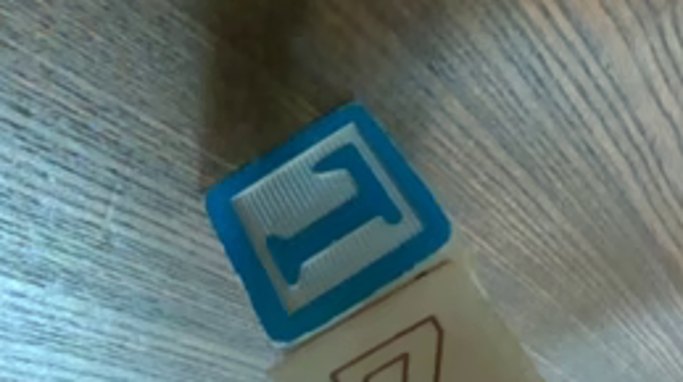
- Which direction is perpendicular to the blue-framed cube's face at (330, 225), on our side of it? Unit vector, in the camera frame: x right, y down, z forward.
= [-0.33, -0.50, -0.80]
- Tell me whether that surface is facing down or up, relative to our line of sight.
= up
